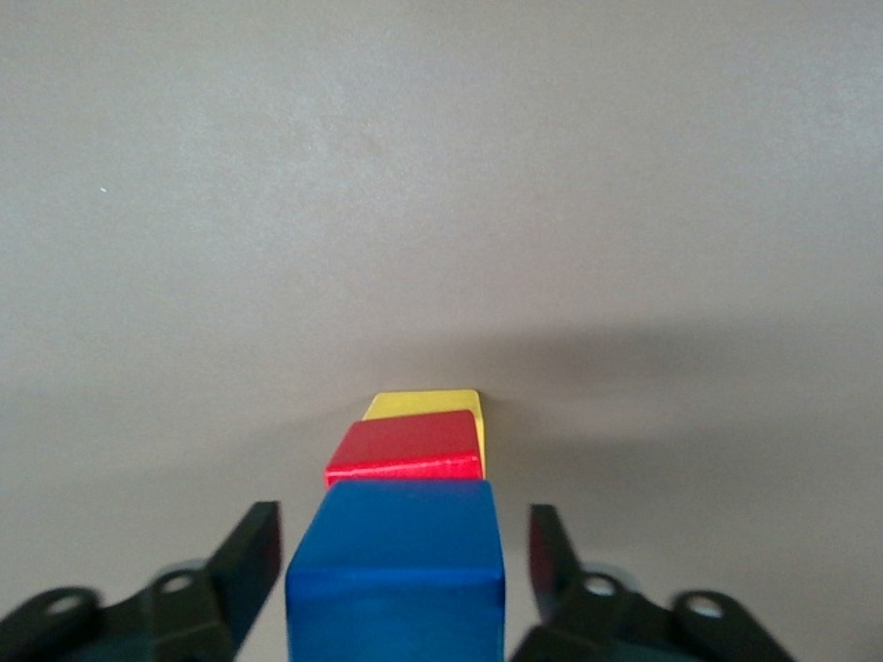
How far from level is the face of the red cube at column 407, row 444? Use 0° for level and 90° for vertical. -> 90 degrees
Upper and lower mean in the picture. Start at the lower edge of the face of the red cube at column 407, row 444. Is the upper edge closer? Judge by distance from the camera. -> No
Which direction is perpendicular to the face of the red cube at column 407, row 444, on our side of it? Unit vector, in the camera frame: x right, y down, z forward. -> x=-0.06, y=-0.99, z=-0.15
